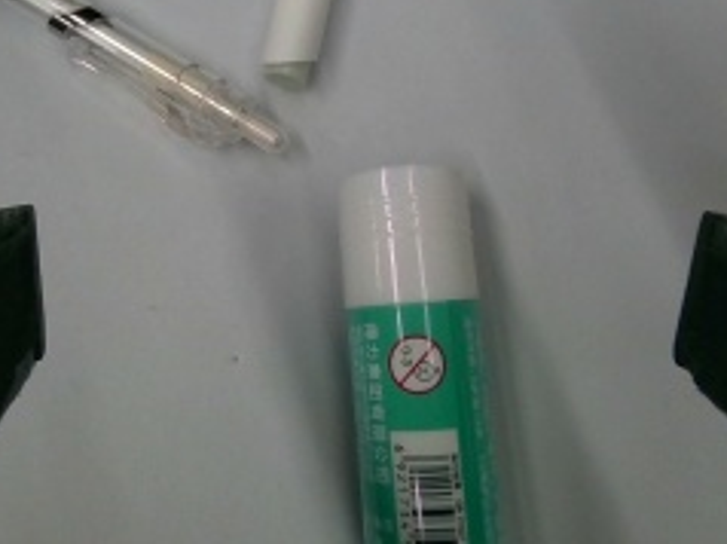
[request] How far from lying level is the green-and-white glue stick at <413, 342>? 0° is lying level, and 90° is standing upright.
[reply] 0 degrees
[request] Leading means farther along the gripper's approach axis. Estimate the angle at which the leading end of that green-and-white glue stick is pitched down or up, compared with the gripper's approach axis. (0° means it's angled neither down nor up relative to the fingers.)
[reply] 59 degrees up
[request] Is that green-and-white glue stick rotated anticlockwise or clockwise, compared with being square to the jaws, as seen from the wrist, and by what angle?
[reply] 4 degrees anticlockwise
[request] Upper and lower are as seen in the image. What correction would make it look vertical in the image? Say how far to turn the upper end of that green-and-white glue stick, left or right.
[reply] turn it 6 degrees right
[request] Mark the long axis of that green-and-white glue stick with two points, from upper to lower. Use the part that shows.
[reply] <396, 165> and <432, 542>
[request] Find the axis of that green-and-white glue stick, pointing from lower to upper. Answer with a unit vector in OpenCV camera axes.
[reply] x=-0.08, y=-0.99, z=0.08
